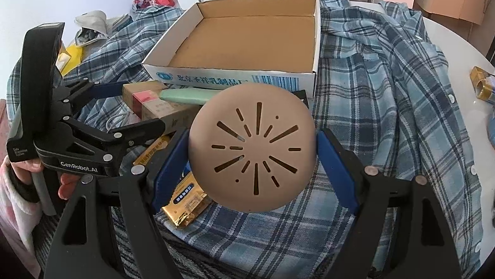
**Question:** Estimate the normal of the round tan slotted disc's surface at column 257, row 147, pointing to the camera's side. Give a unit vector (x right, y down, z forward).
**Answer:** [0.04, -0.02, -1.00]

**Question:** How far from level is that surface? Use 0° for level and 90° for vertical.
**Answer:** 28°

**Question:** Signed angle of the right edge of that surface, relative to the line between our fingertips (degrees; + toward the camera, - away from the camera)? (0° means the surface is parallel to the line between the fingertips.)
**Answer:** -3

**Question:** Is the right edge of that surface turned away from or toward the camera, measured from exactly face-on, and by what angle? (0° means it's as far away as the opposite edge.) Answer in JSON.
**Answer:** {"direction": "away", "degrees": 5}

